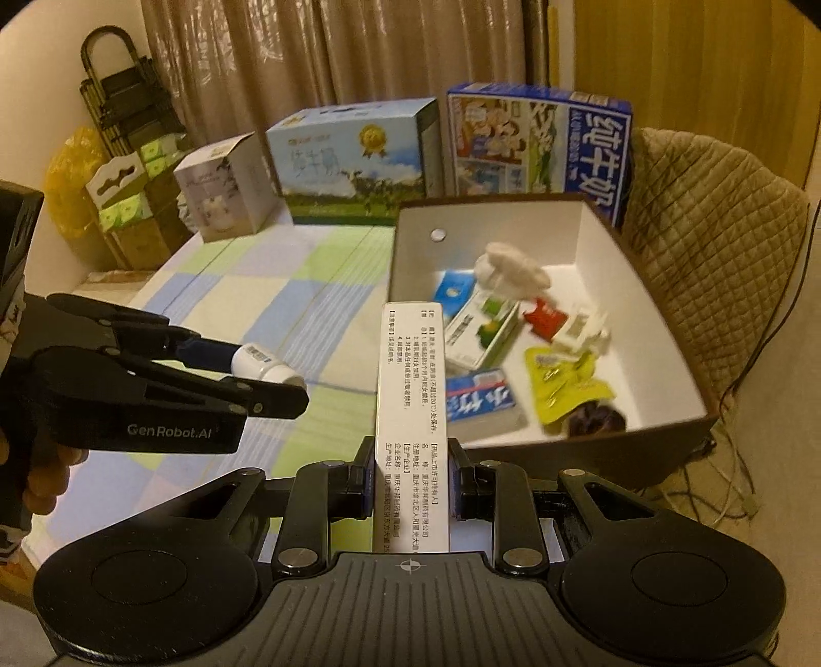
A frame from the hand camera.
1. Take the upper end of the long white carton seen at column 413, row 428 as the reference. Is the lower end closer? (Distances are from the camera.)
yep
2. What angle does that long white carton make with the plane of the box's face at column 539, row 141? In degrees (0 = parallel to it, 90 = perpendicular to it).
61 degrees
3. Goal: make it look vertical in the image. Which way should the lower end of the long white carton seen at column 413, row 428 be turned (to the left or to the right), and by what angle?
0 degrees
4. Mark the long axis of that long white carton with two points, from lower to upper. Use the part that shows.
column 414, row 553 and column 412, row 302
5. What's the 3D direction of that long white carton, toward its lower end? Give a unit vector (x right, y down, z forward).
(0.00, 0.84, -0.54)
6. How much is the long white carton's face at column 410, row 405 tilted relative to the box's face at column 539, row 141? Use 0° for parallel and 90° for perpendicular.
82 degrees
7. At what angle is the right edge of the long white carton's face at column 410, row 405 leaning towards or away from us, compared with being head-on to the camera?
2 degrees towards us
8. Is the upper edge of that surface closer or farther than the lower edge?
farther
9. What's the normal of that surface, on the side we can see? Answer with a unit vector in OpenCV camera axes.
(-0.04, -0.55, -0.84)
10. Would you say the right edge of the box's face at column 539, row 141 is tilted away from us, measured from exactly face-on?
nope
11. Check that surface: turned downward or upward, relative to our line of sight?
downward
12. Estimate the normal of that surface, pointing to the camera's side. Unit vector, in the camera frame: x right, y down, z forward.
(-0.46, 0.66, -0.59)
